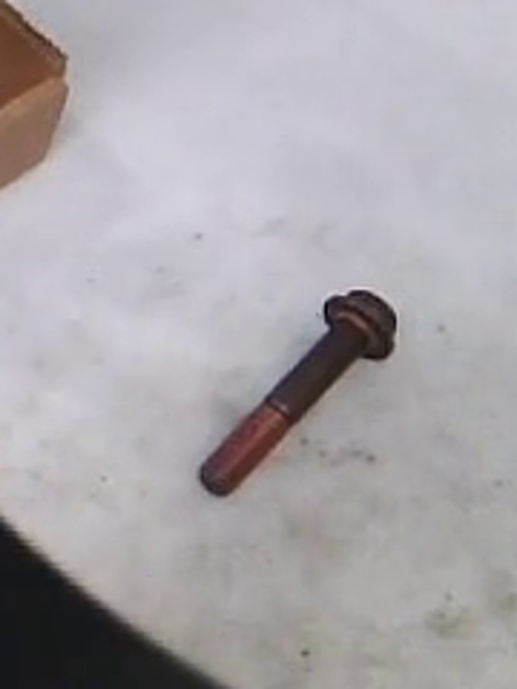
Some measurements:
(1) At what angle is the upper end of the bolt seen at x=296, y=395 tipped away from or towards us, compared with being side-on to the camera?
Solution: 30° away.
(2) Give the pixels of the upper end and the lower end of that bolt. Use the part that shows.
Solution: x=385, y=302 and x=208, y=488
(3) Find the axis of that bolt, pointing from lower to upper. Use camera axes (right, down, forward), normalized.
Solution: (0.59, -0.62, 0.51)
